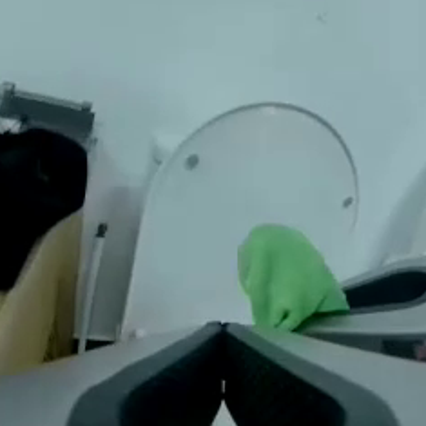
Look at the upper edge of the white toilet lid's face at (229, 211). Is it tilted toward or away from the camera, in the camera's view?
Toward
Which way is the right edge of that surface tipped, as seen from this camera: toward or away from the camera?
Away
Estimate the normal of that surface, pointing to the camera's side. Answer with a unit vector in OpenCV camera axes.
[0.28, 0.38, -0.88]
